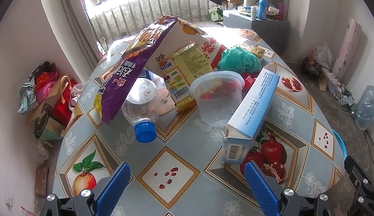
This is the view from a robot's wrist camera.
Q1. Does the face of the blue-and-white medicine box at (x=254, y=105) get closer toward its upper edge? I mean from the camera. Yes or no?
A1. No.

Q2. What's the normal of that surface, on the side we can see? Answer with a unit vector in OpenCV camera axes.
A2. x=-0.10, y=-0.64, z=-0.76

